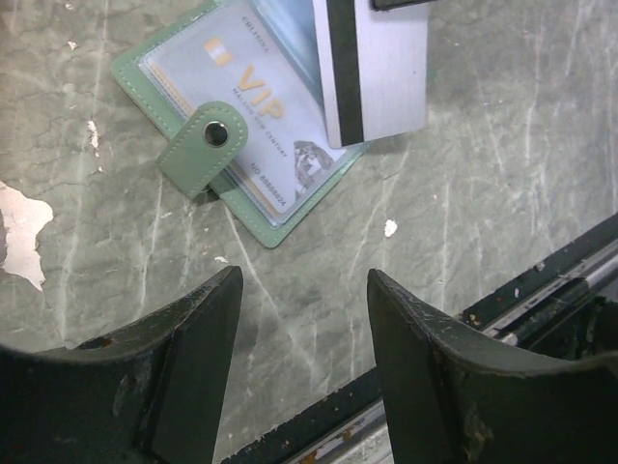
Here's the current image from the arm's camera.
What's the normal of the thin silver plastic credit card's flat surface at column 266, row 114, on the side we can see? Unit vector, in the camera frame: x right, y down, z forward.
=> (0.48, 0.02, -0.88)
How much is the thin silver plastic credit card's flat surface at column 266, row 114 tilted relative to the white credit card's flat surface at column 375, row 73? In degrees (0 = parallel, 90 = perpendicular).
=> 31 degrees
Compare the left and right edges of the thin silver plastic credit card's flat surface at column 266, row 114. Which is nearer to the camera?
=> left
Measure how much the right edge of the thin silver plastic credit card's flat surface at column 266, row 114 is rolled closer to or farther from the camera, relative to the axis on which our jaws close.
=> 30 degrees farther
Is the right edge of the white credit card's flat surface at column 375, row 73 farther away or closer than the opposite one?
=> farther away
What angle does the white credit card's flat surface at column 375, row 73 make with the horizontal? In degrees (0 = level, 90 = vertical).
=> 33 degrees
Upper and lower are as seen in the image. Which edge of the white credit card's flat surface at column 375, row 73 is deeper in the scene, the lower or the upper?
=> lower
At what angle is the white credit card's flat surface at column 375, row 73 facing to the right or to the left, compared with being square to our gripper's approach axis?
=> 16 degrees right
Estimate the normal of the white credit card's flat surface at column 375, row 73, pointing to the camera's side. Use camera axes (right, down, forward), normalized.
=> (0.24, 0.49, -0.84)
